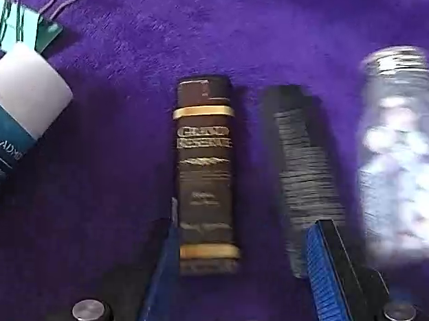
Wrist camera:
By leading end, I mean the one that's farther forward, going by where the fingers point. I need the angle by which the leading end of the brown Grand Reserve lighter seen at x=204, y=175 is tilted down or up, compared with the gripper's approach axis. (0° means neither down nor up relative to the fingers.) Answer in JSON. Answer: {"direction": "up", "degrees": 47}
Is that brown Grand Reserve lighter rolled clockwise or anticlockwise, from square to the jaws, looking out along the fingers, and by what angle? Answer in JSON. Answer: {"direction": "anticlockwise", "degrees": 5}
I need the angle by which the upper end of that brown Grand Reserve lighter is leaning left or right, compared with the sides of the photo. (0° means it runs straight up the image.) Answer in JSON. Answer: {"direction": "left", "degrees": 2}
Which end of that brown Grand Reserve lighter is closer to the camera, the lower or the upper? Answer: lower
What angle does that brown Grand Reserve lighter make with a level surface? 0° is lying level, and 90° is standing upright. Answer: 1 degree
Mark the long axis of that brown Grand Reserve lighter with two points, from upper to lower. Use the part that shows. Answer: x=202, y=75 and x=208, y=275
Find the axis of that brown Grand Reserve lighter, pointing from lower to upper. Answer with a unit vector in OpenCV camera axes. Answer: [-0.03, -0.92, 0.39]
